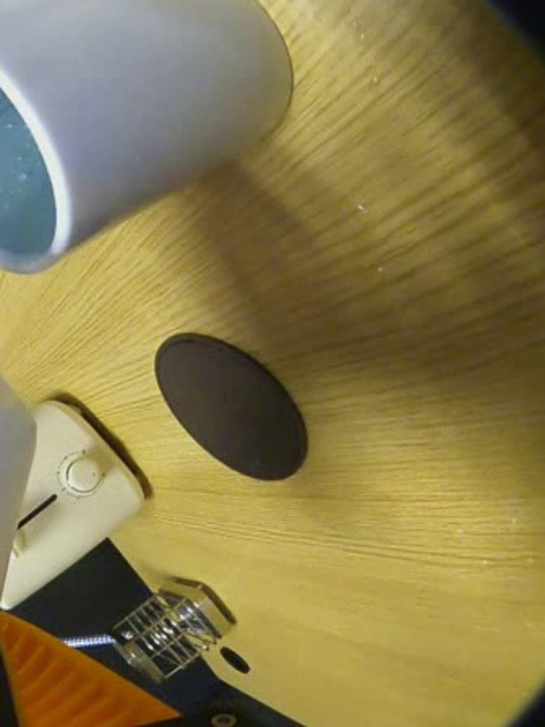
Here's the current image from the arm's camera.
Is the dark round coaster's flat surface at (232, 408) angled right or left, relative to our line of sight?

Left.

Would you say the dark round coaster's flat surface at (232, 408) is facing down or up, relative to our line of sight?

Down.

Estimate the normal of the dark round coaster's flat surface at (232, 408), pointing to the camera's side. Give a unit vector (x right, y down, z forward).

(-0.50, 0.54, -0.67)

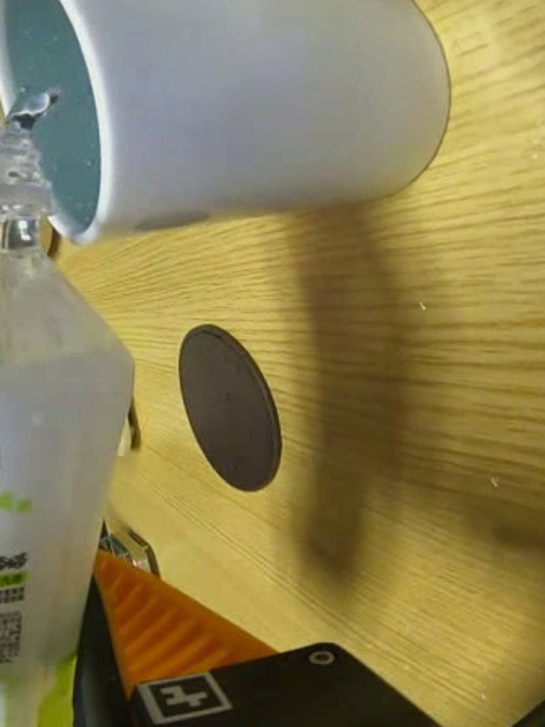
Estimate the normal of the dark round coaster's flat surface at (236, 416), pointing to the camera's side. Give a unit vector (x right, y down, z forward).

(-0.75, 0.28, -0.60)

